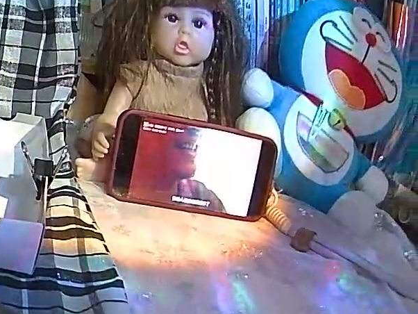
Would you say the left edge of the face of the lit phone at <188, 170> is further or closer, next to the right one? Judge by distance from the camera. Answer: closer
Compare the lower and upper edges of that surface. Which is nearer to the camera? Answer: upper
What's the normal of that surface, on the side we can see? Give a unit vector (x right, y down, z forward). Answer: x=0.38, y=0.16, z=-0.91
